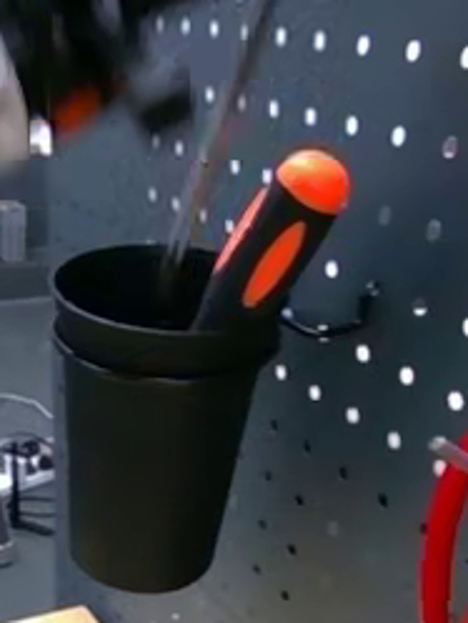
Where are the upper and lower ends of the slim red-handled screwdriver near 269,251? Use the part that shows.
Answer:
333,157 and 209,338
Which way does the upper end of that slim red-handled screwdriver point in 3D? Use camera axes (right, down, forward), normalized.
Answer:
x=0.53, y=-0.78, z=-0.33
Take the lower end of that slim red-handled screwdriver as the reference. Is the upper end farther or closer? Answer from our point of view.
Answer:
Closer
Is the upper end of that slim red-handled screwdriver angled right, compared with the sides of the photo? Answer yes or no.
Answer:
Yes
